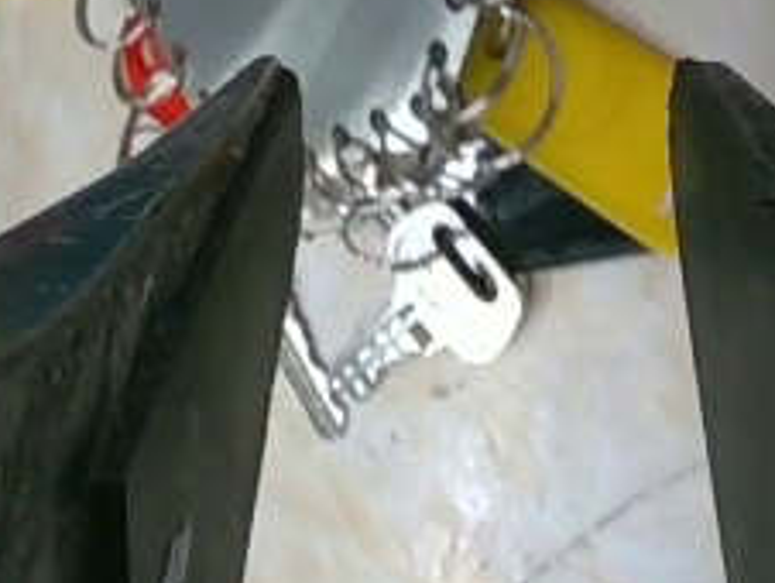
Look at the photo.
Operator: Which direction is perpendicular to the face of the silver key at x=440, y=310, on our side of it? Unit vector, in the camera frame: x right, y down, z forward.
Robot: [-0.68, 0.43, -0.59]
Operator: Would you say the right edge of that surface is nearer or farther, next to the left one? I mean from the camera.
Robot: Nearer
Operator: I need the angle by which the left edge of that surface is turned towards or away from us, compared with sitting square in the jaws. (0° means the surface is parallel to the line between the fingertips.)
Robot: 39 degrees away from us
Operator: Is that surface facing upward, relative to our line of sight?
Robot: No
